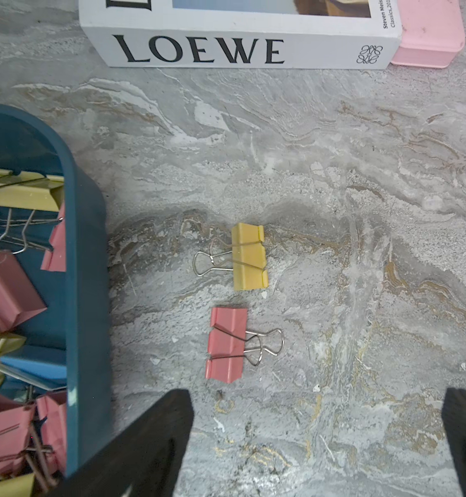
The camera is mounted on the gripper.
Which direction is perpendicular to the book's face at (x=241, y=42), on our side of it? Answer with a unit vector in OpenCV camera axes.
x=0.10, y=0.98, z=-0.18
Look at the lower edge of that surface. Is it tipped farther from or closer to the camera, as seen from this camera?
Farther
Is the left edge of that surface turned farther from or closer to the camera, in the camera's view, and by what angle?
4° closer
